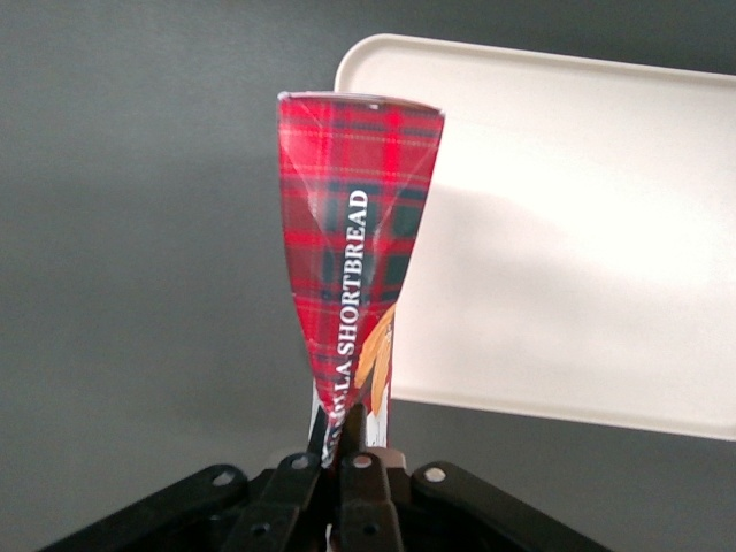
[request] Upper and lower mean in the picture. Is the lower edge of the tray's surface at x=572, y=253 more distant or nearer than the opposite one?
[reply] More distant
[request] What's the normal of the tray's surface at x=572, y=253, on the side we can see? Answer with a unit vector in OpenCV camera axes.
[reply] x=-0.06, y=0.22, z=-0.97
